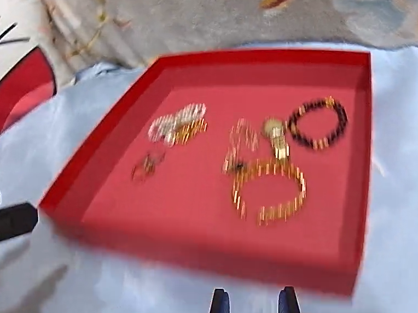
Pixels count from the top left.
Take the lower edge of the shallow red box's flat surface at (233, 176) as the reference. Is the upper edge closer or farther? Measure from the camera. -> Farther.
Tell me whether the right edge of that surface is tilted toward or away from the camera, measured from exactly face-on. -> Toward the camera.
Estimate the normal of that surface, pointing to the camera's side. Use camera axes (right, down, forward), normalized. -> x=-0.25, y=-0.72, z=-0.65
